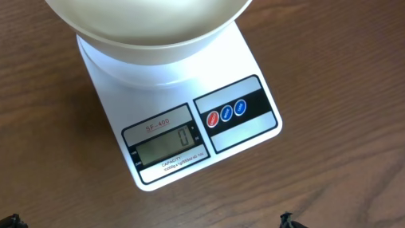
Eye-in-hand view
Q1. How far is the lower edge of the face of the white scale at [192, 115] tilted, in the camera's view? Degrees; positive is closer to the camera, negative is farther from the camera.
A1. 10

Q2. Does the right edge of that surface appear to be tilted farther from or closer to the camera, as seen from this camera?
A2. Farther from the camera.

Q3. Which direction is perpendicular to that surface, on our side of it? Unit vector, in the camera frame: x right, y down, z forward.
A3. x=0.22, y=-0.18, z=-0.96

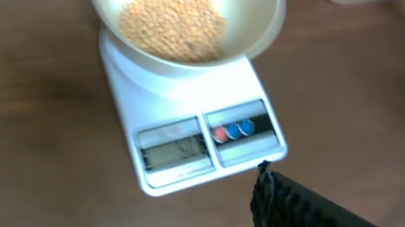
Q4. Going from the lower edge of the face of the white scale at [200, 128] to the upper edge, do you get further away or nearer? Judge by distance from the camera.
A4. Further away.

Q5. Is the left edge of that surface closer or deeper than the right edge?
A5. Closer.

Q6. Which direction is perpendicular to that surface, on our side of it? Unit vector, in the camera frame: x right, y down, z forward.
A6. x=0.34, y=-0.19, z=-0.92

